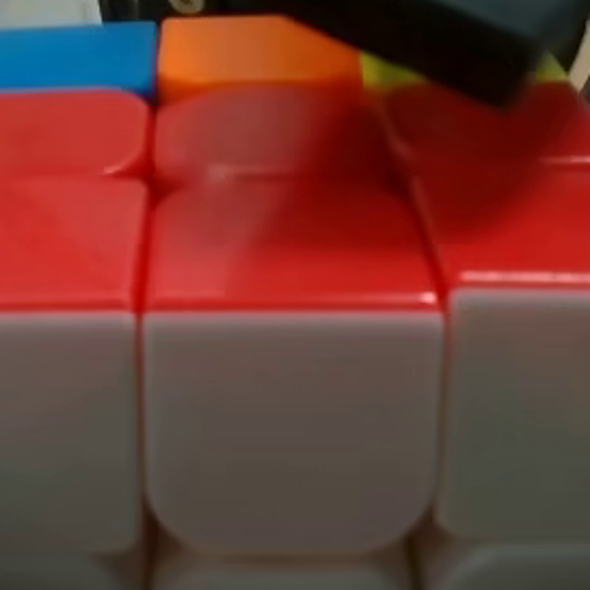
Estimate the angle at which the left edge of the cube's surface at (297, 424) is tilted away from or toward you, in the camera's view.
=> toward by 4 deg
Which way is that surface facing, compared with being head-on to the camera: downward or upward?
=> down
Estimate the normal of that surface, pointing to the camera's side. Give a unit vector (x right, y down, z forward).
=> x=0.06, y=0.53, z=-0.84
